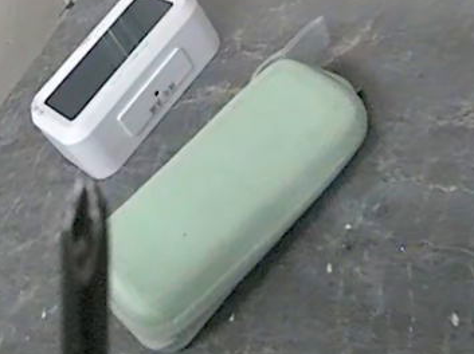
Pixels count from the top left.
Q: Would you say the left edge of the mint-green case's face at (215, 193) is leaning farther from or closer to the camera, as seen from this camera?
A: Farther from the camera
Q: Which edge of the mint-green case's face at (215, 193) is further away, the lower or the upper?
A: The upper edge
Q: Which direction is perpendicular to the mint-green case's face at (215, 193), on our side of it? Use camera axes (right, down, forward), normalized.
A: x=-0.33, y=-0.56, z=-0.76
